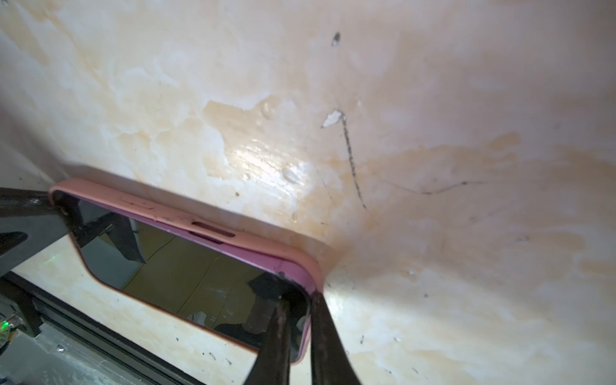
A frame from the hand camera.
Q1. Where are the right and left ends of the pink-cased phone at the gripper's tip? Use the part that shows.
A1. 326,276 and 57,179

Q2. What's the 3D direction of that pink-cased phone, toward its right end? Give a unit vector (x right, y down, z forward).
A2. x=0.96, y=0.26, z=-0.12

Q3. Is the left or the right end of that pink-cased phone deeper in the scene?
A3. Left.

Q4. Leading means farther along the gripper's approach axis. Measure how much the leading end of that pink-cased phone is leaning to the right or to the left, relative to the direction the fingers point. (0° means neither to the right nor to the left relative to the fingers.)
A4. Left by 74 deg.

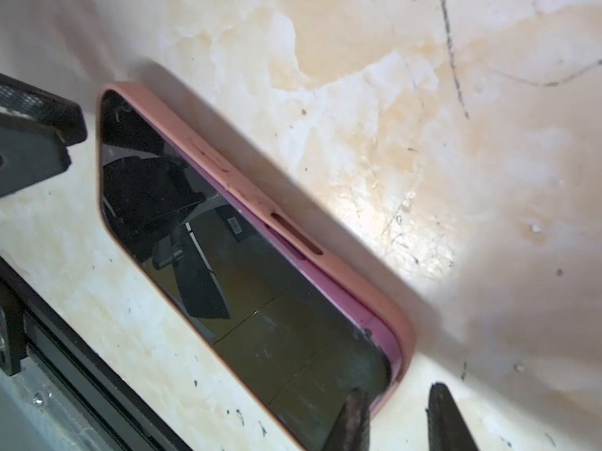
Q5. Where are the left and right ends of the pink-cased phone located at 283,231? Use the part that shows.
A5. 116,77 and 419,355

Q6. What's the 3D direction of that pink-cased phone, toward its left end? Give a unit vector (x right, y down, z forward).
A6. x=-0.70, y=-0.61, z=0.38

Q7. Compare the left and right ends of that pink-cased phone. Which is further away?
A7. Left.

